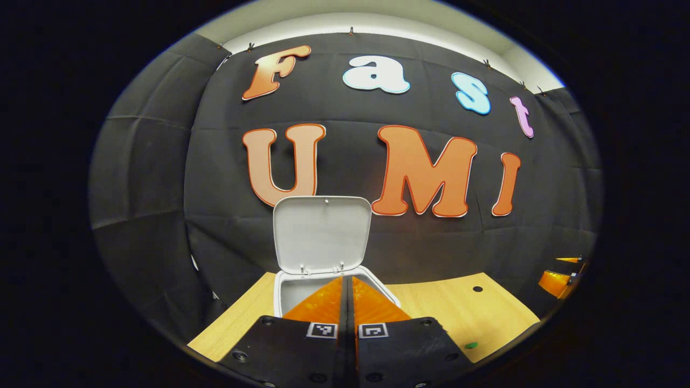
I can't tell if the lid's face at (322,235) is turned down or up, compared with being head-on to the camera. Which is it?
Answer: Down
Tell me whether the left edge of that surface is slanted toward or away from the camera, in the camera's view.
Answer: Toward
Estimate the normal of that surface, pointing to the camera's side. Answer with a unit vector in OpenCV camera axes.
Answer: (0.32, 0.24, -0.92)
